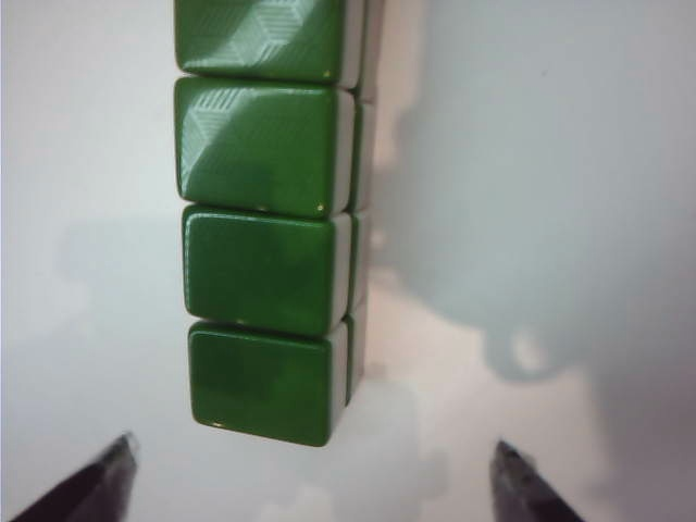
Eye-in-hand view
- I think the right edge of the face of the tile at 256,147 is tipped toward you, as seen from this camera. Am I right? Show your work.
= Normal (right, down, forward): [-0.29, 0.22, -0.93]
Result: Yes.
